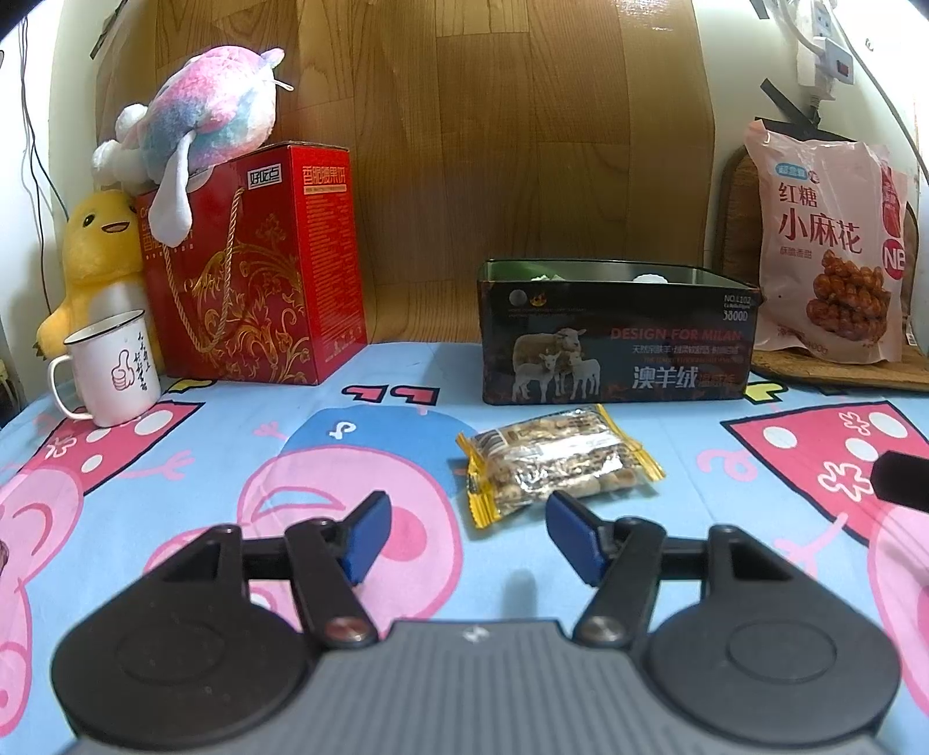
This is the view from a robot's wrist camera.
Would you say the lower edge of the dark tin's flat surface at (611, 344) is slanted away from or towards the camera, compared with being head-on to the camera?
Away.
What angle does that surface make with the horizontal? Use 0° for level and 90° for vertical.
87°.
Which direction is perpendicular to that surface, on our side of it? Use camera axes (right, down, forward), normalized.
(-0.06, 0.37, -0.93)
